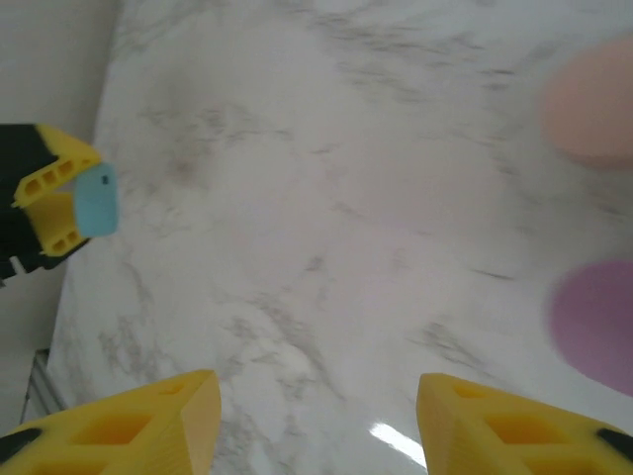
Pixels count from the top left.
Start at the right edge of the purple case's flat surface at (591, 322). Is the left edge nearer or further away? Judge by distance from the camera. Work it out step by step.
Normal (right, down, forward): x=-0.69, y=-0.06, z=-0.72
Result: further away
